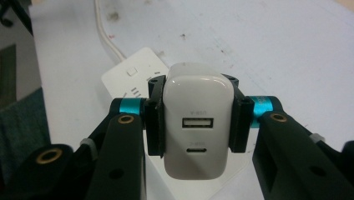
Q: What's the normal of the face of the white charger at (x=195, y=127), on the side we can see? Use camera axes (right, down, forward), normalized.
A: x=-0.02, y=0.30, z=-0.95
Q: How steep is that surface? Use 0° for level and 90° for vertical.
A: 43 deg
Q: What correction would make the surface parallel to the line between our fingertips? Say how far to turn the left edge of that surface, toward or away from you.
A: Turn it toward me by 2 deg
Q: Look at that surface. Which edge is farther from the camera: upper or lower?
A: The lower edge
